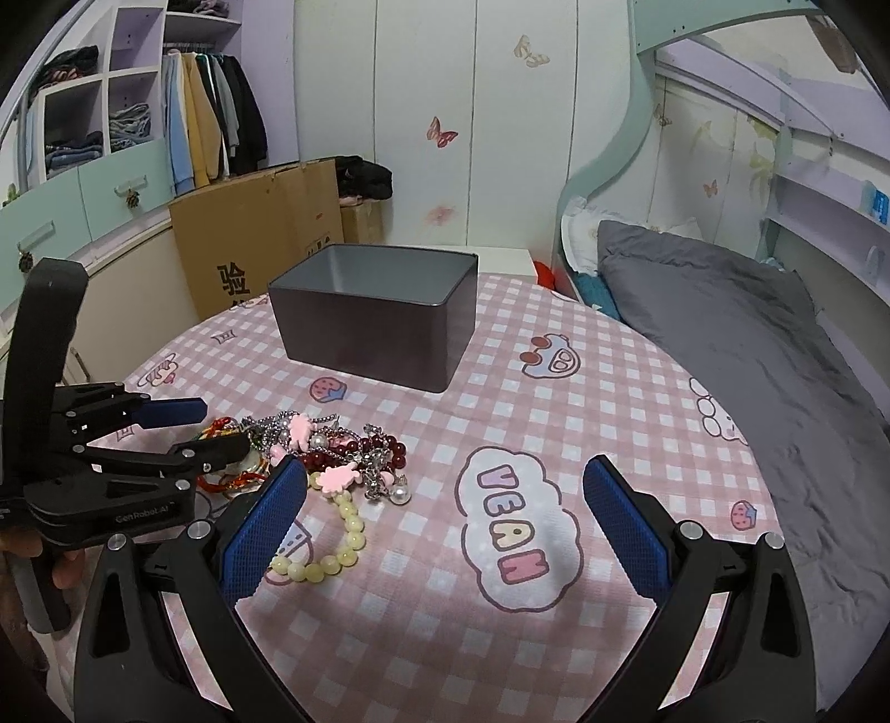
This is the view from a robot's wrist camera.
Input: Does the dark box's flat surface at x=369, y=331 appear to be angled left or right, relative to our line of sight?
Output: Left
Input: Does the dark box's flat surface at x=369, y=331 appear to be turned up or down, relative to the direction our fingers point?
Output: Down
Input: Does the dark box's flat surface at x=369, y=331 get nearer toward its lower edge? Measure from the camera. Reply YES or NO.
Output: NO
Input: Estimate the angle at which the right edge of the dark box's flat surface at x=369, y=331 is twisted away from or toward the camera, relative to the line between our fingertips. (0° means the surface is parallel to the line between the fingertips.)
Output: Toward the camera by 18 deg
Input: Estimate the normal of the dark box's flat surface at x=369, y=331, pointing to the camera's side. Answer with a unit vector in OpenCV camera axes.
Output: [-0.30, 0.58, -0.76]
